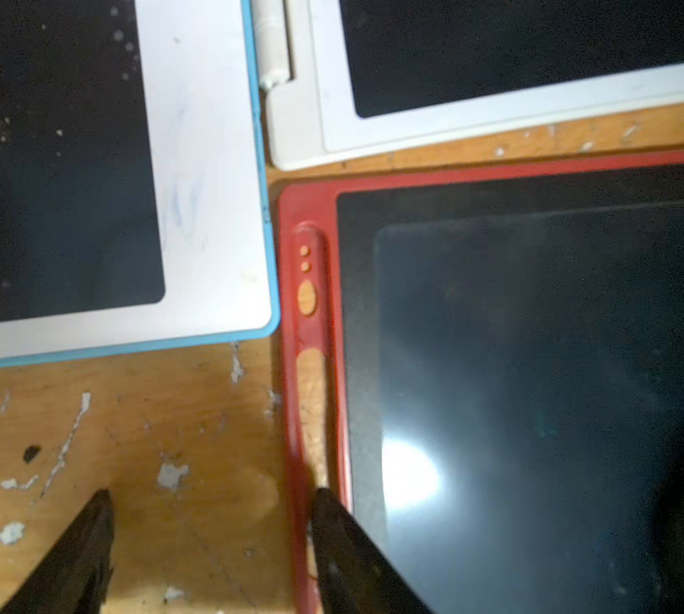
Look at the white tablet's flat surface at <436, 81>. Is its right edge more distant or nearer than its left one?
More distant
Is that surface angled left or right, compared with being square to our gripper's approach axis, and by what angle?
Left by 2 degrees
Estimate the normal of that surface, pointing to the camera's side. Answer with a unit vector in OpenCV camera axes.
(0.34, 0.07, -0.94)
